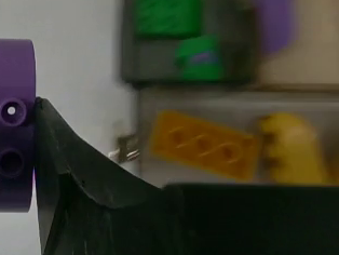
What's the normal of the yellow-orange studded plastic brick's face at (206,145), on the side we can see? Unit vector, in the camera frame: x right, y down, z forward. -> [0.03, -0.06, -1.00]
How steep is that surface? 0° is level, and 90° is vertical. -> 2 degrees
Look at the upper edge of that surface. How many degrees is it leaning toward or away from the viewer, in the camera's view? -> 1 degree away from the viewer
